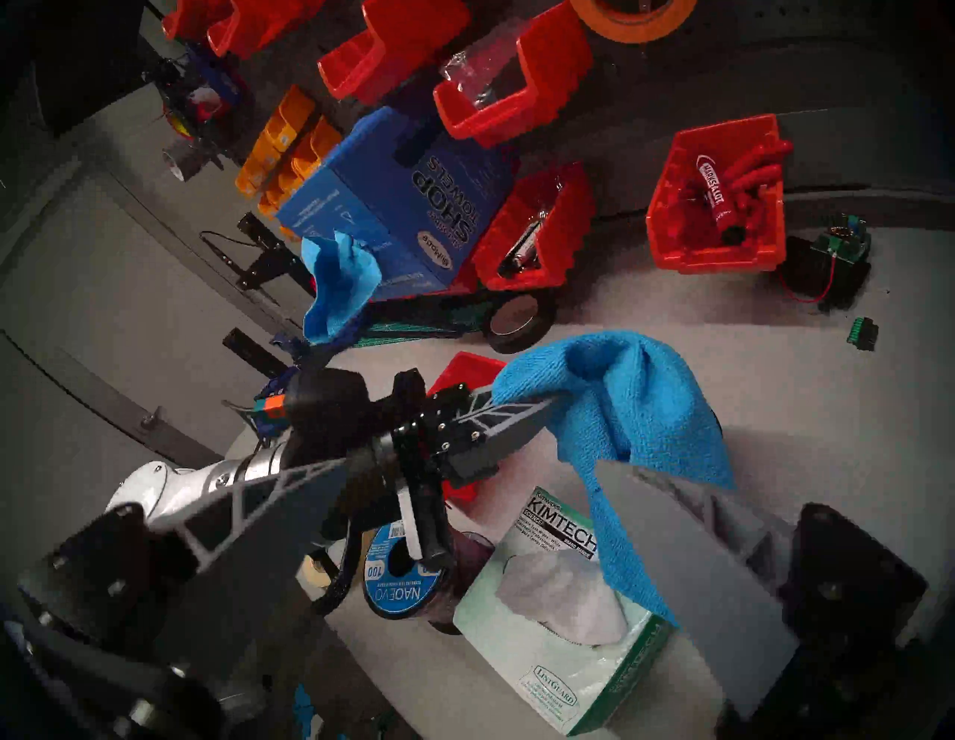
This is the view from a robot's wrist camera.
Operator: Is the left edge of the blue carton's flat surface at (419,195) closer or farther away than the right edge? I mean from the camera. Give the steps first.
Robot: Normal (right, down, forward): x=0.69, y=0.09, z=-0.71
Result: closer
